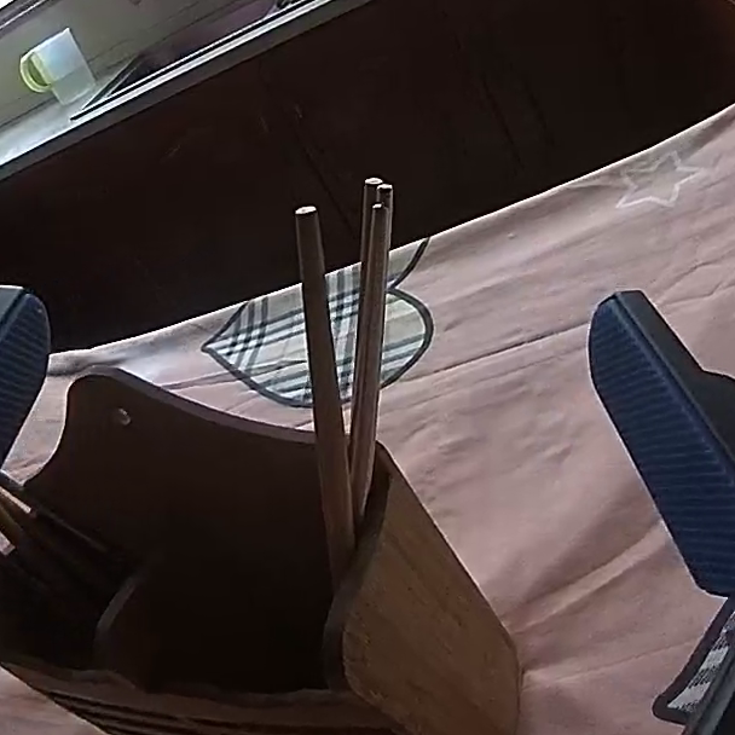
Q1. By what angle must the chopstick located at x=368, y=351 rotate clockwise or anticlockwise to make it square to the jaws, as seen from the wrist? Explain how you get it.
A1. Ends: upper x=378, y=178; lower x=355, y=522
Axis, lower to upper (right, down, forward): [0.05, -0.86, -0.50]
Fingers: [-0.07, -0.59, 0.80]
Result: turn it anticlockwise by 1 deg

